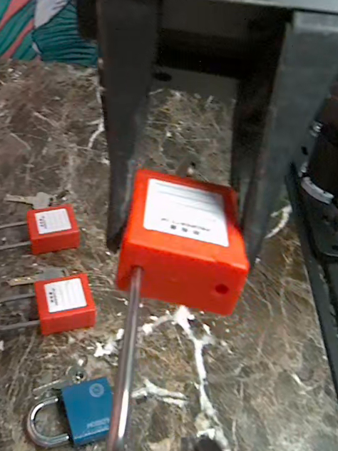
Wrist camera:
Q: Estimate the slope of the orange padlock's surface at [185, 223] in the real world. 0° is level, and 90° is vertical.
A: 9°
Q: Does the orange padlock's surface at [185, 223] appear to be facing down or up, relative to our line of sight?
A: Up
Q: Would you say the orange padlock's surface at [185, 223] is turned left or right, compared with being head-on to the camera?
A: Right
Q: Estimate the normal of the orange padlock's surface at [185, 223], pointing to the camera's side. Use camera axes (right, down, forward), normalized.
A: (0.24, -0.76, -0.60)
